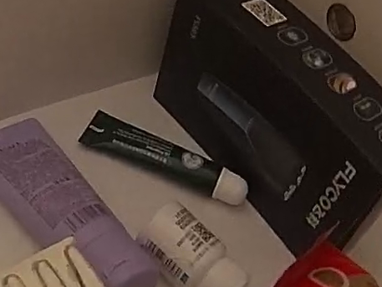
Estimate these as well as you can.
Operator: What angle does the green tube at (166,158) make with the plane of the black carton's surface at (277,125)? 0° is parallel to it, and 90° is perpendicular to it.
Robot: 28 degrees
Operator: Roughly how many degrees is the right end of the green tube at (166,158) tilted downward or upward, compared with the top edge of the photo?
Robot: down by 24 degrees
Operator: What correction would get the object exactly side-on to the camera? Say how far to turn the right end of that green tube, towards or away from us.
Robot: turn it away from us by 8 degrees
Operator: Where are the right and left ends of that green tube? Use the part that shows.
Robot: (246,195) and (84,124)
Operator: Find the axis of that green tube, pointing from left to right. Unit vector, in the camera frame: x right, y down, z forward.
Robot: [0.92, 0.38, -0.10]
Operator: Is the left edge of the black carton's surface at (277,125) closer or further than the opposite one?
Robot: further
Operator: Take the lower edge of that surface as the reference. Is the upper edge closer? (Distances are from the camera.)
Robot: yep
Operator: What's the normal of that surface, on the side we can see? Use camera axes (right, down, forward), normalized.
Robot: [-0.73, 0.35, -0.59]
